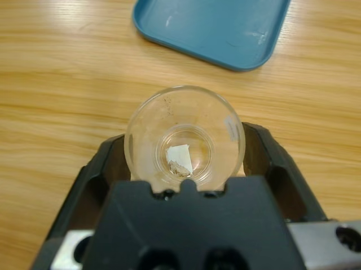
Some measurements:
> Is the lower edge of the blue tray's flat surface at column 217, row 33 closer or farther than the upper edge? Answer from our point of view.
Closer.
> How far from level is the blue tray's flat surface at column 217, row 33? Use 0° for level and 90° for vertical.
1°.
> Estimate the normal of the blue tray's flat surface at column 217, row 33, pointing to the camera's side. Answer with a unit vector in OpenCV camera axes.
(-0.06, -0.23, -0.97)
